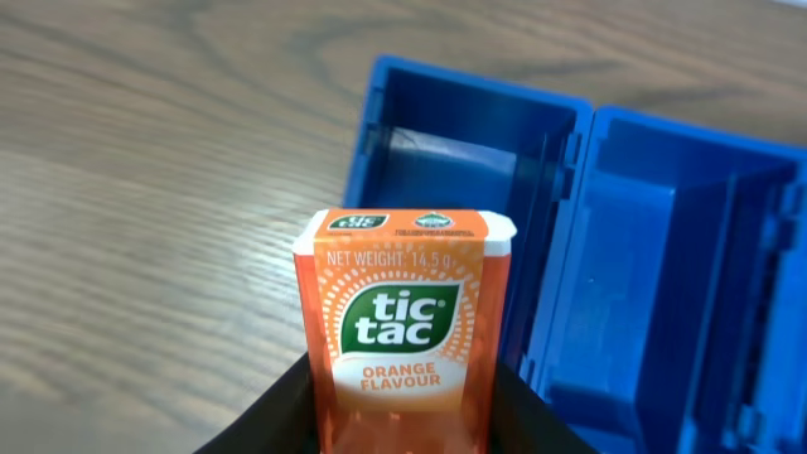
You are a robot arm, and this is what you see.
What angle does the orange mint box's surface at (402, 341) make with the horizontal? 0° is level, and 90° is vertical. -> 18 degrees
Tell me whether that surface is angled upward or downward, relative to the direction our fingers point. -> up
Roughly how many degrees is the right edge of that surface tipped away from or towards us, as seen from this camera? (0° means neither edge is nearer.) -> towards by 1 degree
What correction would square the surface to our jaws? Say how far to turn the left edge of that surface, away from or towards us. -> turn it away from us by 2 degrees
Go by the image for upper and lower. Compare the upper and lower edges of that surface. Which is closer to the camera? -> upper
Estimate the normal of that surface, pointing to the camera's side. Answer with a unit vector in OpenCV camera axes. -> [-0.02, 0.24, -0.97]
